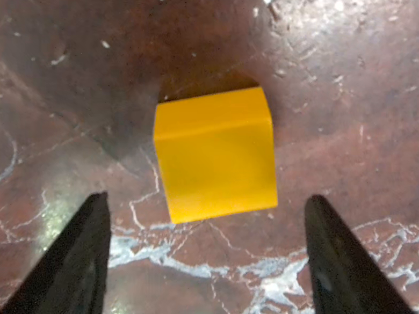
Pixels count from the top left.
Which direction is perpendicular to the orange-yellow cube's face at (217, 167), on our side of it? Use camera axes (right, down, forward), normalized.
(0.05, 0.65, -0.76)
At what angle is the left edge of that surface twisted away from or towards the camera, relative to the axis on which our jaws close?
3° towards.
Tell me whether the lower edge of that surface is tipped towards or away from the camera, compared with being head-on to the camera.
Away.
